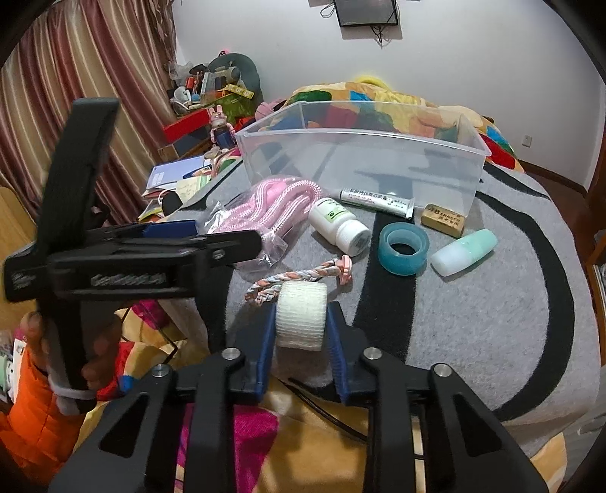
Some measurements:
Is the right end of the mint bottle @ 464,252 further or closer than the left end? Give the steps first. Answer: Ends: right 495,234; left 433,269
Axis, left to right (right, down, forward): (0.94, -0.33, 0.07)
Result: further
